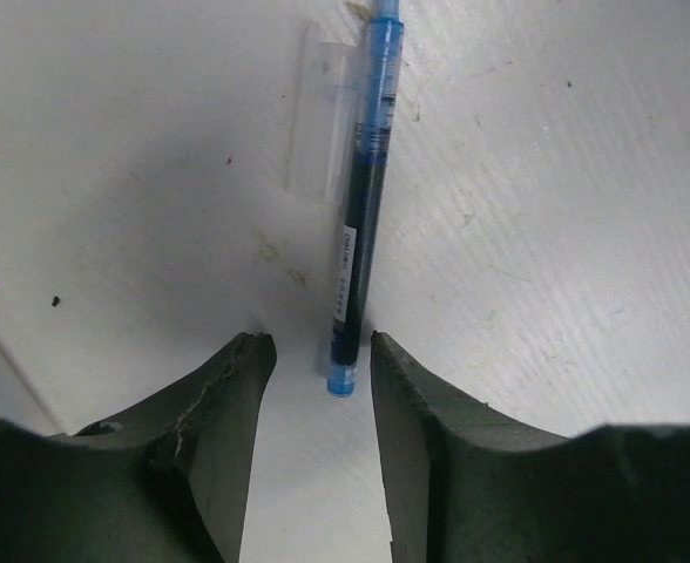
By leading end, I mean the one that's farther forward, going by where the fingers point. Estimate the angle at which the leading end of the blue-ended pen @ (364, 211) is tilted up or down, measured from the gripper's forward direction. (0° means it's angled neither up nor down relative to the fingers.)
up by 61 degrees
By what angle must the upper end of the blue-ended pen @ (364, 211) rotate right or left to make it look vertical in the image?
turn it left by 8 degrees
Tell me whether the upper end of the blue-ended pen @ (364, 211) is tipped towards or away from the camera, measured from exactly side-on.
towards the camera
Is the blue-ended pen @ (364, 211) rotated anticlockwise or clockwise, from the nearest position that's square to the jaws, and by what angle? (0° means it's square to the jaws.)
clockwise by 7 degrees
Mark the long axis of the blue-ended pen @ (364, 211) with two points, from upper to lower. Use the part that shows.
(393, 0) and (337, 396)
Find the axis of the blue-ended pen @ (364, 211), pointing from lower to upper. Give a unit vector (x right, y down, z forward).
[0.12, -0.93, -0.34]
